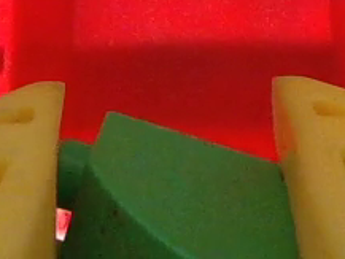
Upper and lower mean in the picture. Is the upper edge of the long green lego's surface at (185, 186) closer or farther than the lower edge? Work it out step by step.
Normal (right, down, forward): (0.15, -0.86, -0.49)
Result: Farther.
